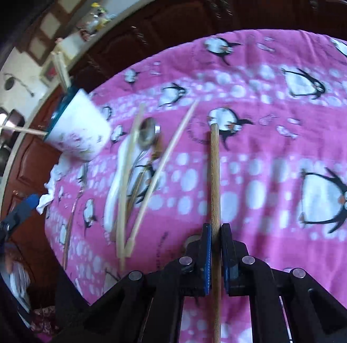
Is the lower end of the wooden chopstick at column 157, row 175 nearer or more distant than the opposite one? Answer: nearer
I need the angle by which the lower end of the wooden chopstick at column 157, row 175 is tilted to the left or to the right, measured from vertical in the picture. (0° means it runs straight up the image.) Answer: left by 24 degrees
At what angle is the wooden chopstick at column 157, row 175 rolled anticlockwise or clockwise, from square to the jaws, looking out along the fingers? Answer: clockwise by 22 degrees
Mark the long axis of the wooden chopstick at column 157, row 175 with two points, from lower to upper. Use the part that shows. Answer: column 126, row 256 and column 197, row 99
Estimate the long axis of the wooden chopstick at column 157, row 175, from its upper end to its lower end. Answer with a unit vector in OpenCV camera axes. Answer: (-0.40, 0.89, -0.24)
